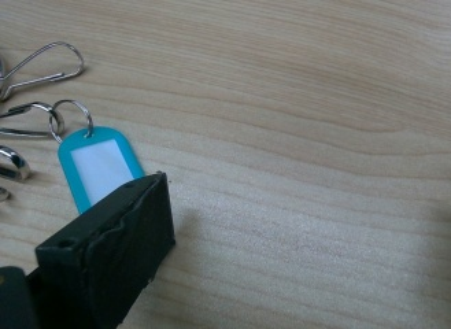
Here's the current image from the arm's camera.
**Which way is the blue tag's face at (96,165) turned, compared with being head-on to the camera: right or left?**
left

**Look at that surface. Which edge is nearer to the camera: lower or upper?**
the lower edge

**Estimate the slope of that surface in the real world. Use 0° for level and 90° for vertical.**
7 degrees

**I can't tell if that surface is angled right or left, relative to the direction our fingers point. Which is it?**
right

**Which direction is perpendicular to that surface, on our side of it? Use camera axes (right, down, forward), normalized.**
(-0.07, -0.43, -0.90)

